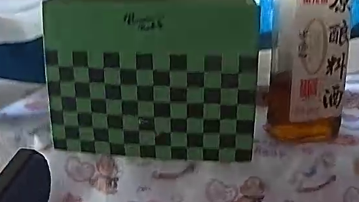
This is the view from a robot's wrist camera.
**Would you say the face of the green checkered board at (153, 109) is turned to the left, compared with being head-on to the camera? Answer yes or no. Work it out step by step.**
Normal (right, down, forward): (-0.09, 0.37, -0.92)
Result: yes

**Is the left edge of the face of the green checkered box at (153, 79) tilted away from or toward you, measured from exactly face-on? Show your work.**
Normal (right, down, forward): (-0.10, 0.37, -0.93)
Result: away

